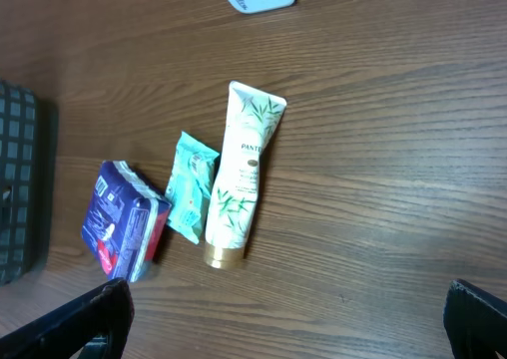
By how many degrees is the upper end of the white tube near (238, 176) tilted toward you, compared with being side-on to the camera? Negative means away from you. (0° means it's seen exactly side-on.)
5
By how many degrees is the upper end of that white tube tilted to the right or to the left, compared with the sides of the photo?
11° right
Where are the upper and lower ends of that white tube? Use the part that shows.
(256, 86) and (220, 268)
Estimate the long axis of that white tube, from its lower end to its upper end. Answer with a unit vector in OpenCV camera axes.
(0.19, -0.98, -0.09)
